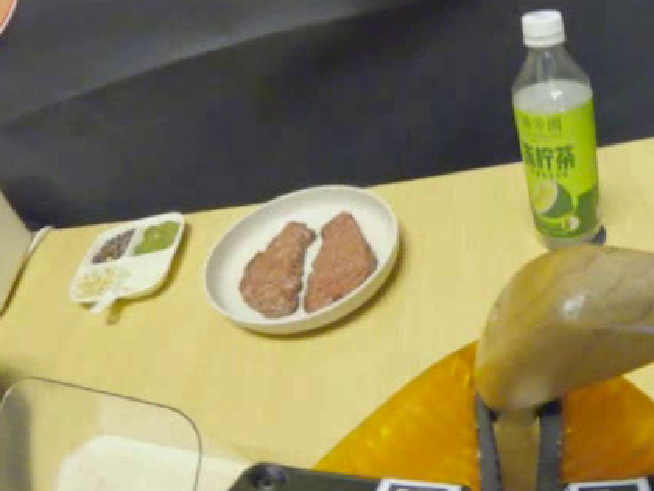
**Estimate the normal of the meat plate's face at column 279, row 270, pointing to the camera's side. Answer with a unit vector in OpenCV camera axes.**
(-0.37, -0.72, -0.59)

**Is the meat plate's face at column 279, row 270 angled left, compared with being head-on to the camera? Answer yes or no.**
yes

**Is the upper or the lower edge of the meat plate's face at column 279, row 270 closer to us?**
the lower edge

